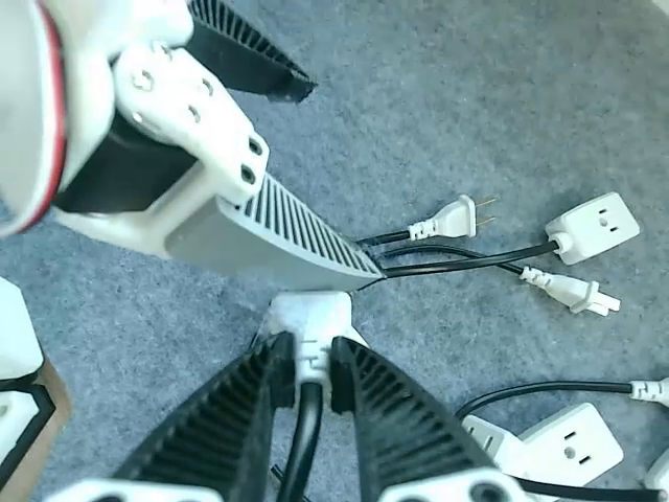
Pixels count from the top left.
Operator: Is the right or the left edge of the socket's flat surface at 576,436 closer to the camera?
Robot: Left.
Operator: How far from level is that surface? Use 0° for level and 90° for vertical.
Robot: 3 degrees.
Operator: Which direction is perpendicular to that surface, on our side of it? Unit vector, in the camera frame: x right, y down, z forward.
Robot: x=0.08, y=-0.38, z=-0.92
